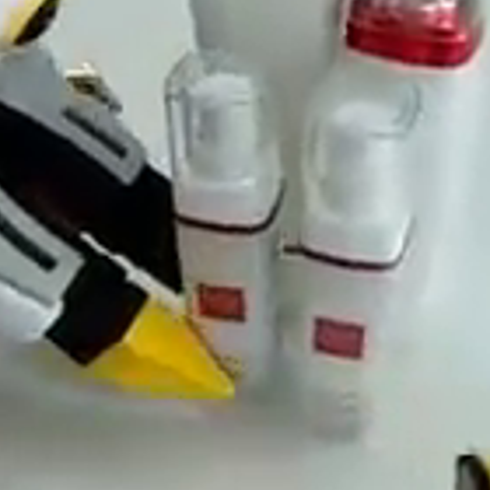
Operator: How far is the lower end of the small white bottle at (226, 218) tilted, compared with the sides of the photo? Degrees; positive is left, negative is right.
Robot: -4
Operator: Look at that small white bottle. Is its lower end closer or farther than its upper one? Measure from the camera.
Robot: Farther
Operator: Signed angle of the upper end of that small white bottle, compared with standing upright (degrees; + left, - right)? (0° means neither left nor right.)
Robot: 0
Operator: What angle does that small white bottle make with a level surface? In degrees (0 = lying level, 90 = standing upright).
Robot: 82°
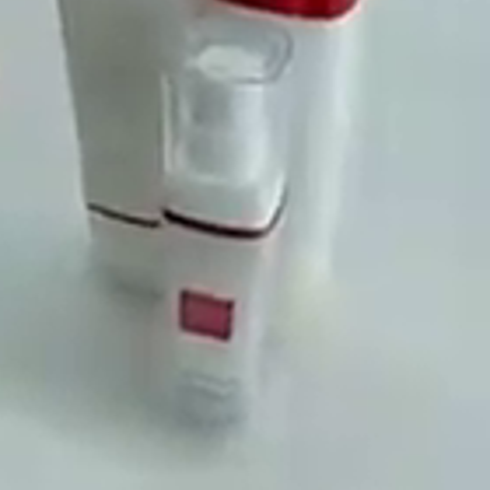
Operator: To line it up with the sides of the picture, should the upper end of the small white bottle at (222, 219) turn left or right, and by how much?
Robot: Turn it 1° left
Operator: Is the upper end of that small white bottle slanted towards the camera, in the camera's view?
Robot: Yes
